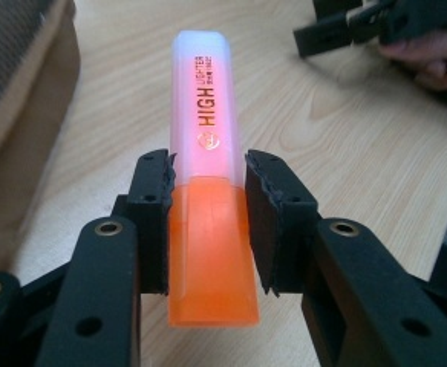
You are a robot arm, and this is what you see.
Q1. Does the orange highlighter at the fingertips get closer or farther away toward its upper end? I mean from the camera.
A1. farther away

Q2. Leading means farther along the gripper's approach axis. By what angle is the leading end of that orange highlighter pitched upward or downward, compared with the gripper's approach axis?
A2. up by 46°

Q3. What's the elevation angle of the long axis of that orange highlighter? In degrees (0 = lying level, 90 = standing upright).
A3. 10°

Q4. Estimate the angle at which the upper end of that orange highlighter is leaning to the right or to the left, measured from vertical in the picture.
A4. left by 4°

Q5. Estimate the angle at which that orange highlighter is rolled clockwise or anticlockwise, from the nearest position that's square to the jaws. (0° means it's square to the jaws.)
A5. anticlockwise by 3°

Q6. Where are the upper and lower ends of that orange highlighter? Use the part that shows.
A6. (197, 30) and (217, 325)

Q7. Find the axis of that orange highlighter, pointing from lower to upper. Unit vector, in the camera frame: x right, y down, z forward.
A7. x=-0.08, y=-0.90, z=0.43

